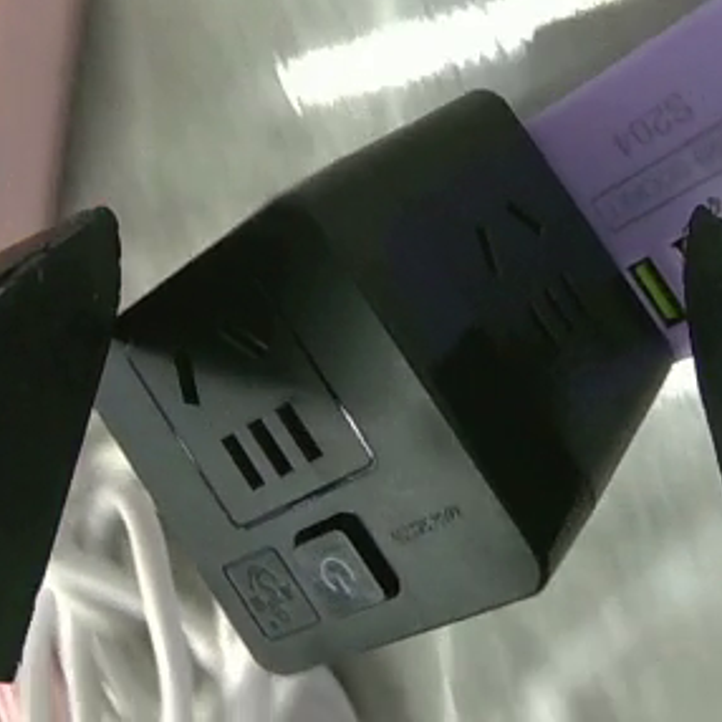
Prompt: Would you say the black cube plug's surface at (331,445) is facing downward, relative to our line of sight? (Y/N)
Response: Y

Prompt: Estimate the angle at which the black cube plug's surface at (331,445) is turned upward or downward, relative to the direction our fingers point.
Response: Up by 37°

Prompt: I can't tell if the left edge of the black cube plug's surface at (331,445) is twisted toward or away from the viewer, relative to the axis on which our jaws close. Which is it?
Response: Away

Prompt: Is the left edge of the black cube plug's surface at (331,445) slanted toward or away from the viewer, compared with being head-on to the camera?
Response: Away

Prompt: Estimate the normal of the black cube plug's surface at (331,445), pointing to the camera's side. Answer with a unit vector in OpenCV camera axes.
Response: [-0.47, 0.42, -0.78]

